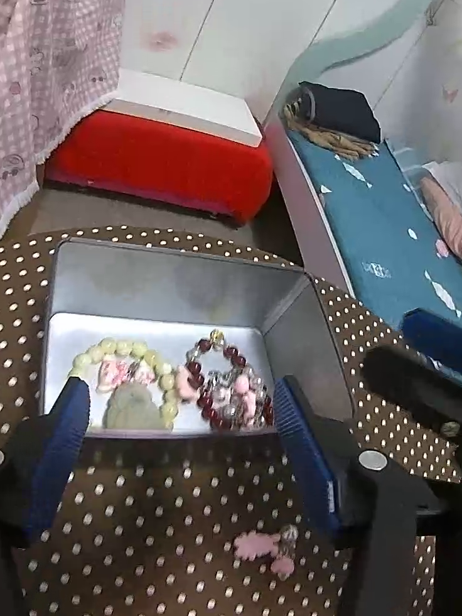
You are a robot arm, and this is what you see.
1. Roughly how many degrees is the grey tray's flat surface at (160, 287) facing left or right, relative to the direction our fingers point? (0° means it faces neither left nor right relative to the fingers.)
7° right
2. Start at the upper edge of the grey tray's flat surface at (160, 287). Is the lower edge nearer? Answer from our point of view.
No
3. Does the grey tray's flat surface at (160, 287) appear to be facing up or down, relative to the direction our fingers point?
Down
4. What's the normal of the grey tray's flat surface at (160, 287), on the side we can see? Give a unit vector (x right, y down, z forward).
x=0.17, y=0.83, z=-0.53
